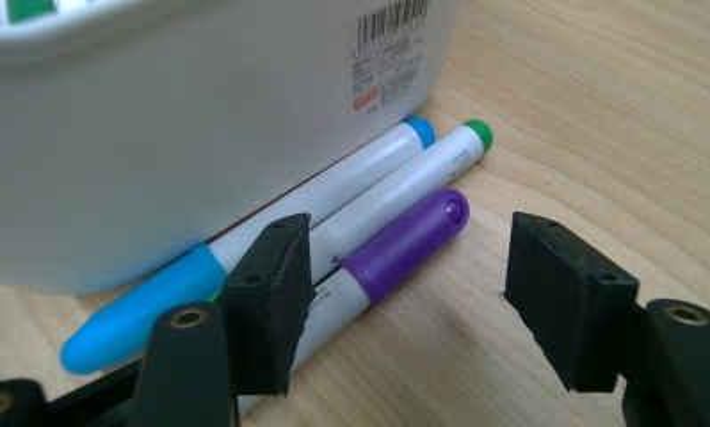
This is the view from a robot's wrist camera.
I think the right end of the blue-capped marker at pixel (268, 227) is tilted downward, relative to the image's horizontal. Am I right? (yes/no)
No.
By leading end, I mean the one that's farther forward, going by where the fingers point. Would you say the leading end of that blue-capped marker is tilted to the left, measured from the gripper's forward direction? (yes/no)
No.
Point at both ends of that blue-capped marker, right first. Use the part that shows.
(430, 125) and (58, 359)
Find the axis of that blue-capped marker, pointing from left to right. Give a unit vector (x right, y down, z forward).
x=0.79, y=-0.53, z=0.30
